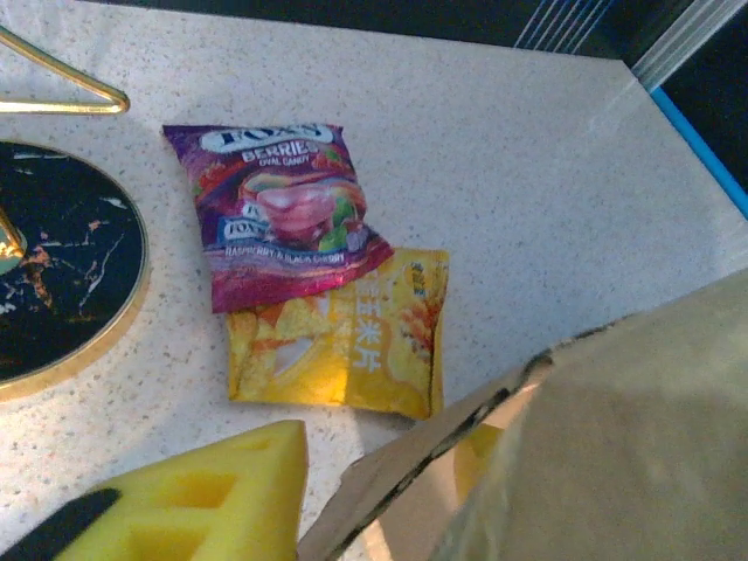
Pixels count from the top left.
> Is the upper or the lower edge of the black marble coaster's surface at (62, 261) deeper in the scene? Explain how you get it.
Normal (right, down, forward): [0.34, -0.46, -0.82]
Result: upper
